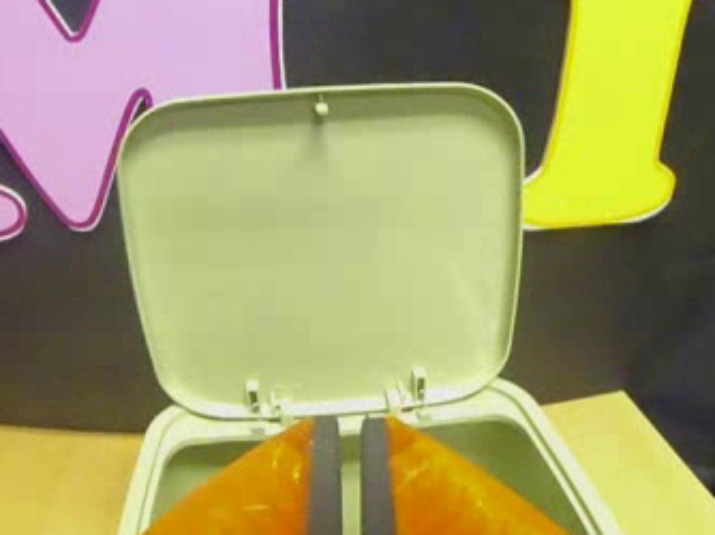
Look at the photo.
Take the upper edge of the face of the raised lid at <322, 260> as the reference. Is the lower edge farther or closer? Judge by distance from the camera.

Farther

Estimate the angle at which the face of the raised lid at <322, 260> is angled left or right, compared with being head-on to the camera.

Right by 4 deg

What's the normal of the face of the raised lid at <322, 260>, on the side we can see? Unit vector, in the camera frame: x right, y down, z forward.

x=0.11, y=0.52, z=-0.85

